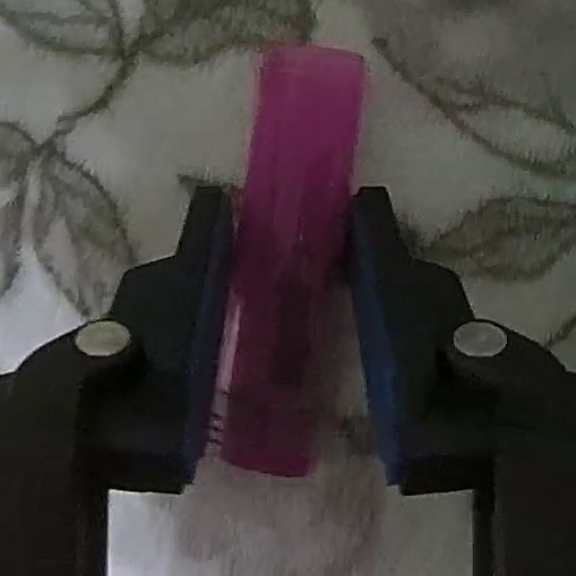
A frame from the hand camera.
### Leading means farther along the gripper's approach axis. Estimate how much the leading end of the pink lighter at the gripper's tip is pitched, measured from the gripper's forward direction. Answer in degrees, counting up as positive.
67

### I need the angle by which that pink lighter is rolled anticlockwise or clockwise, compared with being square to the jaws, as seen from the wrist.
6 degrees clockwise.

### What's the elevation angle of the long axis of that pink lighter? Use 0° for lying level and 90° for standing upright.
7 degrees.

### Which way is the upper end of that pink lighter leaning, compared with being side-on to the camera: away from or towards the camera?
Towards.

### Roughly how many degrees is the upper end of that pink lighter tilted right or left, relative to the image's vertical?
6 degrees right.

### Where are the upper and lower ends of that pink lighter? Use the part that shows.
x=311, y=44 and x=263, y=476

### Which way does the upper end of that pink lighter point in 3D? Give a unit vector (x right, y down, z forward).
(0.11, -0.96, -0.24)

